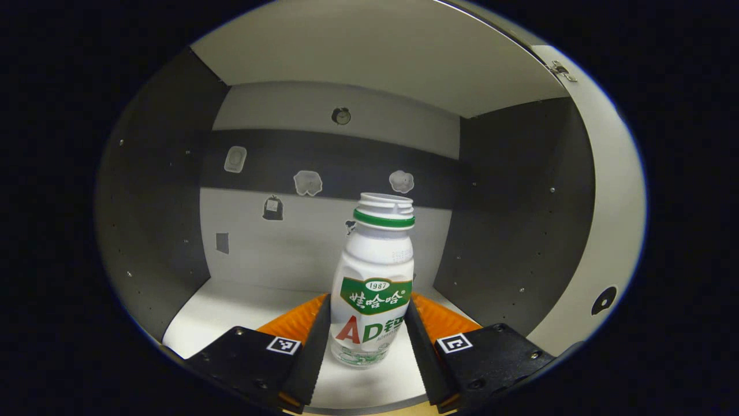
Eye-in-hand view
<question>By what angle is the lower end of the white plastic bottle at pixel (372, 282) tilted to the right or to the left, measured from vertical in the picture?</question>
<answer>left by 13 degrees</answer>
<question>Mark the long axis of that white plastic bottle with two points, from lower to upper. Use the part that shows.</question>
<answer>(350, 366) and (390, 194)</answer>
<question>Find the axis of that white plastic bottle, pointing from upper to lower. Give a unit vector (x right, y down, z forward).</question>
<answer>(-0.16, 0.99, 0.04)</answer>
